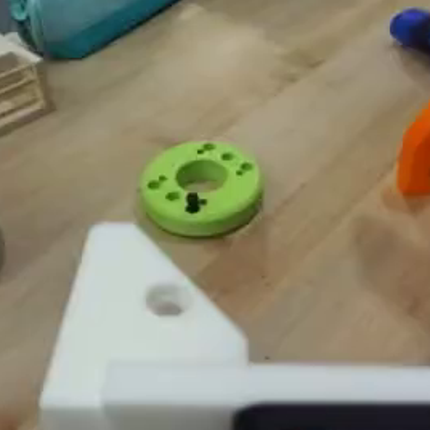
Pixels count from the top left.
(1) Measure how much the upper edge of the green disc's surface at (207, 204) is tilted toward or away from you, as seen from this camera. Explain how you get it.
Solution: Normal (right, down, forward): [-0.06, -0.71, -0.70]
Result: 47° away
